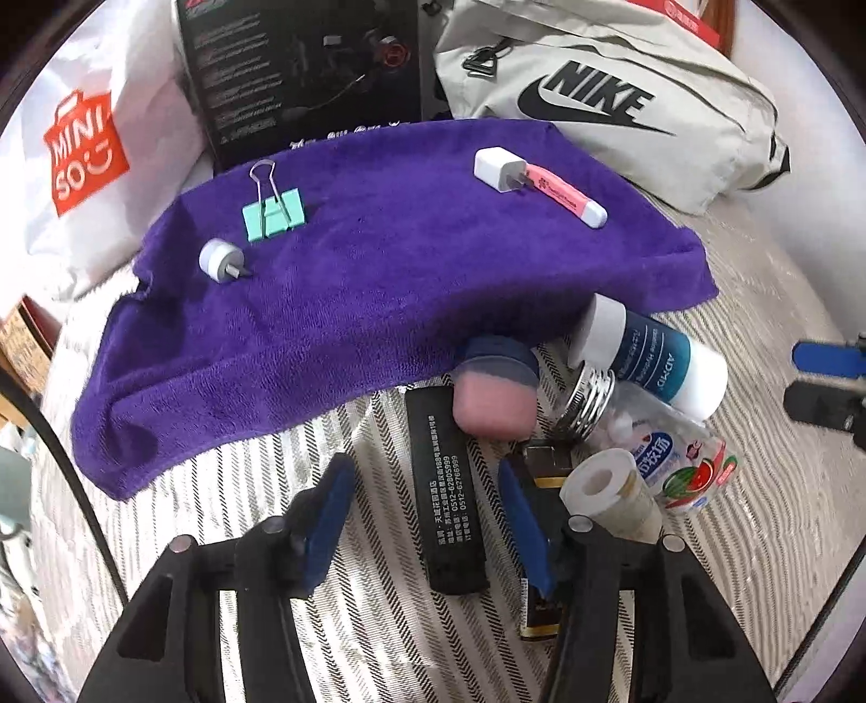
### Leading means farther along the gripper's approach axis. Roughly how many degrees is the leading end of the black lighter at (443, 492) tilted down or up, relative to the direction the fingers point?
41 degrees up

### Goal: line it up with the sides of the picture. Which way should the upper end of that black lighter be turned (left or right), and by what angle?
Turn it 10 degrees right

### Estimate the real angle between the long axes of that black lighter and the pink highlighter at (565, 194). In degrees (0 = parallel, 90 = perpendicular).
23 degrees

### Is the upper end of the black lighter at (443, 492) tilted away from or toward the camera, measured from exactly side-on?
Away

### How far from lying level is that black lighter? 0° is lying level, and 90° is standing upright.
6 degrees

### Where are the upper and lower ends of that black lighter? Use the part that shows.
(424, 387) and (462, 595)

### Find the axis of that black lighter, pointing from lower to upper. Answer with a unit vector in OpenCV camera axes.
x=-0.17, y=-0.78, z=0.61

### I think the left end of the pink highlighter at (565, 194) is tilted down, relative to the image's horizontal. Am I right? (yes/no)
No

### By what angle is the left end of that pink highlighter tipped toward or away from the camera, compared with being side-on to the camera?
31 degrees away

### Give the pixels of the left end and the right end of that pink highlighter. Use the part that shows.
(524, 168) and (604, 223)

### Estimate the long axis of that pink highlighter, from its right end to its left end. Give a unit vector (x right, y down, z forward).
x=-0.52, y=-0.72, z=0.46

